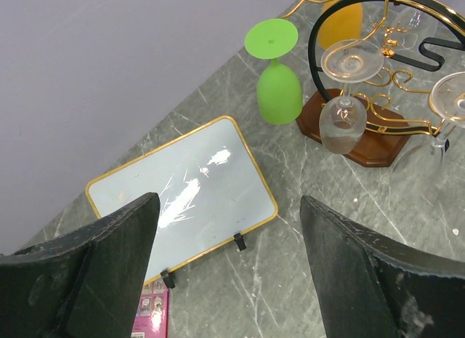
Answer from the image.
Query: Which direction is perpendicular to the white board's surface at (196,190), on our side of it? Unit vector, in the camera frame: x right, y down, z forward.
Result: x=0.07, y=0.01, z=-1.00
